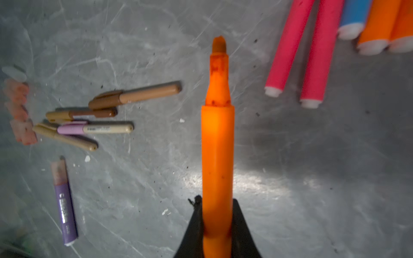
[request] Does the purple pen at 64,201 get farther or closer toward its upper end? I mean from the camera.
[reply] Closer
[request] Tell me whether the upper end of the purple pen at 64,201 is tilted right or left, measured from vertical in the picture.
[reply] Left
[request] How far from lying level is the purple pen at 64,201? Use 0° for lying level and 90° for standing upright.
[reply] 0°
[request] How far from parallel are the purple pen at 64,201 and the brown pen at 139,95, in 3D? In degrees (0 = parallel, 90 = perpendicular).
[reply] 89°
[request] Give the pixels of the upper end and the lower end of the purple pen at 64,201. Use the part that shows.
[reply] 56,160 and 72,244
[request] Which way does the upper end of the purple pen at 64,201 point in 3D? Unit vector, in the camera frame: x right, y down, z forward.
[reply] x=-0.12, y=-0.99, z=-0.10
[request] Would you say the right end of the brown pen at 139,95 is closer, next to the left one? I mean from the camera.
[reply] Yes
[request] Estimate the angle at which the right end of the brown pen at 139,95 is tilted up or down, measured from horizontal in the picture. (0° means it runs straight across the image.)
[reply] Up by 10°
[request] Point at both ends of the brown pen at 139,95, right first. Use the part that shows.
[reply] 181,87 and 87,104
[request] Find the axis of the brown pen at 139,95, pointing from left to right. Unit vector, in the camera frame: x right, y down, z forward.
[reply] x=0.93, y=-0.06, z=-0.36
